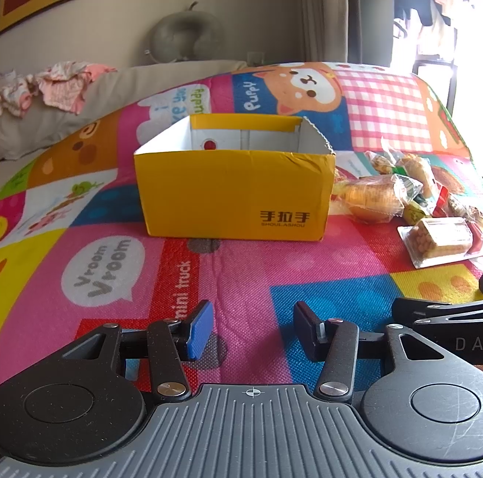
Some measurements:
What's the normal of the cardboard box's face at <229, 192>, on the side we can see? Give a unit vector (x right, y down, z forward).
x=-0.04, y=0.56, z=-0.82

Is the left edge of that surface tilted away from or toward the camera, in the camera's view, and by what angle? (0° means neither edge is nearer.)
Away by 5 deg

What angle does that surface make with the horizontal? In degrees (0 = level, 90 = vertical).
89 deg

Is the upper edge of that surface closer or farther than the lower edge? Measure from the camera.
Closer

